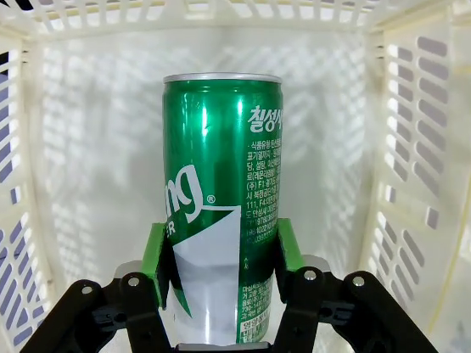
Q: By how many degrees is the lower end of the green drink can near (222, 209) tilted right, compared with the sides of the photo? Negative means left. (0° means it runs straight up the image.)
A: 1
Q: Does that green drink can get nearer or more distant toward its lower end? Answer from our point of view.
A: More distant.
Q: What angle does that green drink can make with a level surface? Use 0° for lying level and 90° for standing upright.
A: 1 degree.
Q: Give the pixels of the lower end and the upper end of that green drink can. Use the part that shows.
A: (225, 344) and (219, 73)
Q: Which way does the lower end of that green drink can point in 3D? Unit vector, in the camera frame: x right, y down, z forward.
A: (0.01, 0.97, 0.23)
